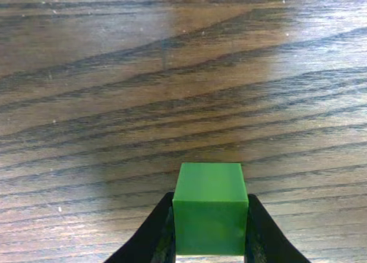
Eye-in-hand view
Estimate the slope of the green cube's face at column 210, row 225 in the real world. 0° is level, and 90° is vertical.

7°.

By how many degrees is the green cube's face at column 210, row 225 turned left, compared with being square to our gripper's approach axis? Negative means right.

1

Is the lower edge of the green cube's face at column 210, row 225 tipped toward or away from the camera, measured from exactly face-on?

Away.

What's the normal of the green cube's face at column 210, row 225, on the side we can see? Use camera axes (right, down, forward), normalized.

(-0.13, 0.23, -0.96)

